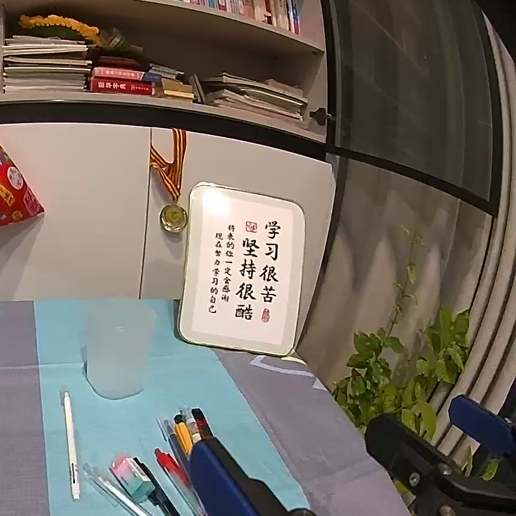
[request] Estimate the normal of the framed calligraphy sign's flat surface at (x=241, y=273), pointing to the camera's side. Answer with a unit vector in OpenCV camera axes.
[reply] [0.31, -0.12, -0.94]
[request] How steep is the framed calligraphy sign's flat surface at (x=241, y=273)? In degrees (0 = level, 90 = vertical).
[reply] 65°.
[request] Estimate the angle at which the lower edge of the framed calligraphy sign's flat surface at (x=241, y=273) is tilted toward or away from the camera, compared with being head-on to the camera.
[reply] 5° toward the camera.
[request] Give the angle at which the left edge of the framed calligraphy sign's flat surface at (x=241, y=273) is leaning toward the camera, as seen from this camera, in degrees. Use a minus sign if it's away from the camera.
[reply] 15
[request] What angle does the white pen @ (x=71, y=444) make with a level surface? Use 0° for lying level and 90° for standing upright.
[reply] 2°.
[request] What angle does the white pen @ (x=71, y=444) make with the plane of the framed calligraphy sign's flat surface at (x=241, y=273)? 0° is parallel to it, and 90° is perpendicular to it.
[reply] 58°.
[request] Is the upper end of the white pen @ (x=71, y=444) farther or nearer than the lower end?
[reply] Farther.
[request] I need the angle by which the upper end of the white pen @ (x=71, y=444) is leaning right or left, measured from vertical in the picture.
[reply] 6° left.
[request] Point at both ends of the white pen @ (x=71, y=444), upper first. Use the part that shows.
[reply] (x=65, y=388) and (x=76, y=500)
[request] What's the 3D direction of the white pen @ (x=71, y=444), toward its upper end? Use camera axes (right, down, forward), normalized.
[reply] [-0.51, -0.36, 0.78]
